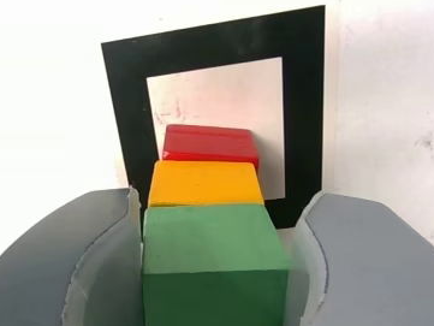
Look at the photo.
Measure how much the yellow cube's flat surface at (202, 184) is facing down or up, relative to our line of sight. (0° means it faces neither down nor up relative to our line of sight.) up by 66°
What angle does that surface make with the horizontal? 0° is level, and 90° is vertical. 90°
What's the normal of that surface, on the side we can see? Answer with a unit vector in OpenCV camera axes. x=0.06, y=-0.93, z=-0.36
